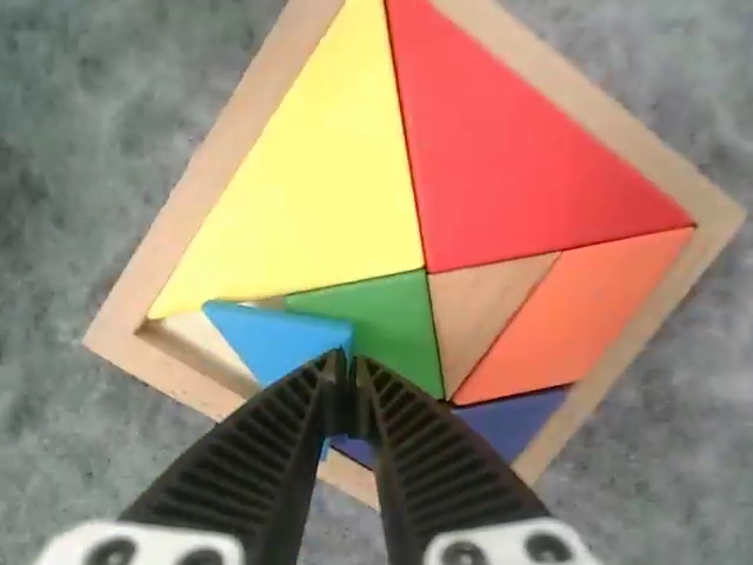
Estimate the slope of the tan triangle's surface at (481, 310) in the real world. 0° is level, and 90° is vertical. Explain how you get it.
Normal (right, down, forward): (0.10, 0.22, -0.97)
Up: (0.08, 0.22, -0.97)
Result: 1 deg
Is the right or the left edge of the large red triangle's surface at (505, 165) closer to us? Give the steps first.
Normal (right, down, forward): (0.10, 0.20, -0.97)
Result: the left edge
